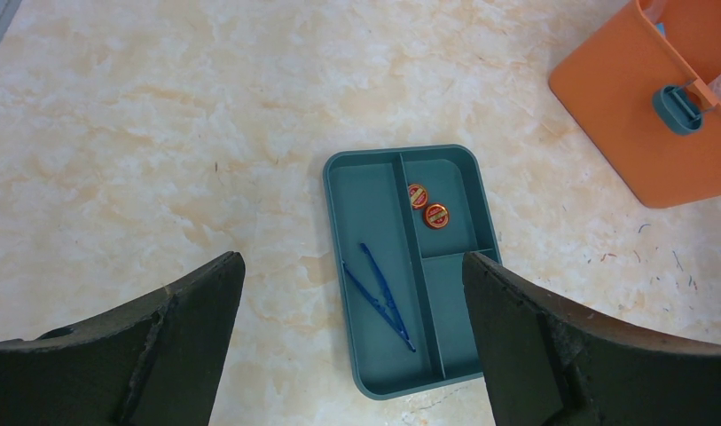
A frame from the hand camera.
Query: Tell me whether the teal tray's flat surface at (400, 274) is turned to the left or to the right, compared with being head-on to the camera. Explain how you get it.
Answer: Normal (right, down, forward): [0.23, -0.25, -0.94]
Result: Right.
